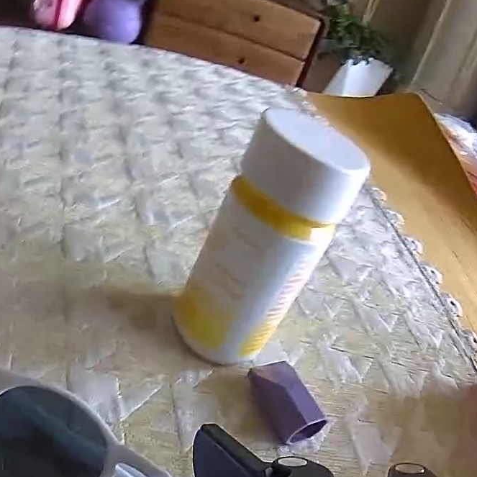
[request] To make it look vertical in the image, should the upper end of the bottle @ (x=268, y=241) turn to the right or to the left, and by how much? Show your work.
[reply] Ends: upper (x=326, y=123); lower (x=203, y=357)
Result: Turn it 28 degrees to the left.
